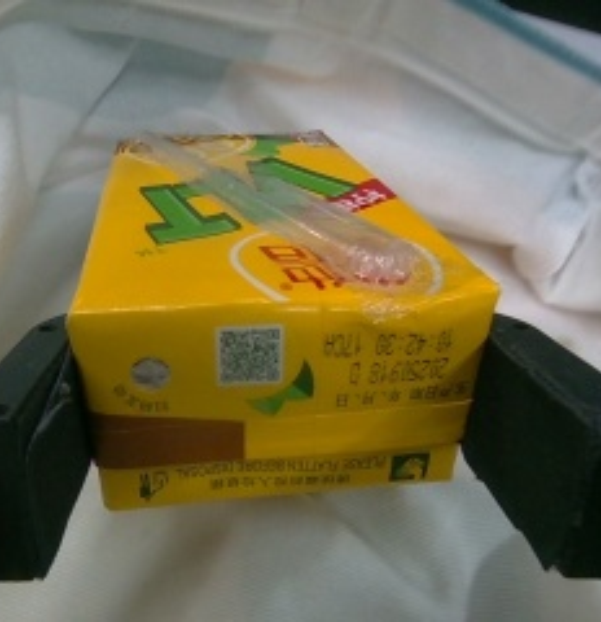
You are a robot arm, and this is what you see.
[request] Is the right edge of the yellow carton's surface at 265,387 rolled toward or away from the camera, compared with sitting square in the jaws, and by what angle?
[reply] 3 degrees away
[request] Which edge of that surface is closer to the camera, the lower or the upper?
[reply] Upper
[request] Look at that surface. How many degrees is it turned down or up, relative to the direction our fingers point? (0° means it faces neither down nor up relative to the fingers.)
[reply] 5 degrees down
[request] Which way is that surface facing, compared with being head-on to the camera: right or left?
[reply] Right
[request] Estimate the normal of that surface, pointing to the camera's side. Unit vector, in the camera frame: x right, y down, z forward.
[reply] [0.18, 0.41, -0.90]
